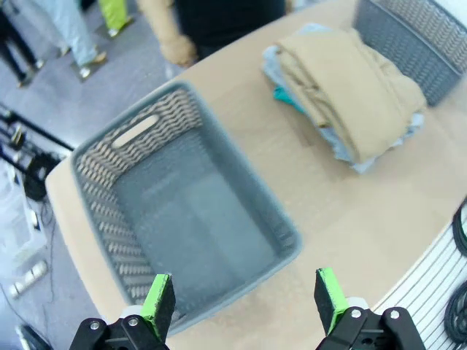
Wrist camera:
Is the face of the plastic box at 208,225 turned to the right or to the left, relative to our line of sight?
Left
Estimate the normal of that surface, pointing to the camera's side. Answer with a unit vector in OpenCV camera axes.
(-0.11, -0.31, -0.94)
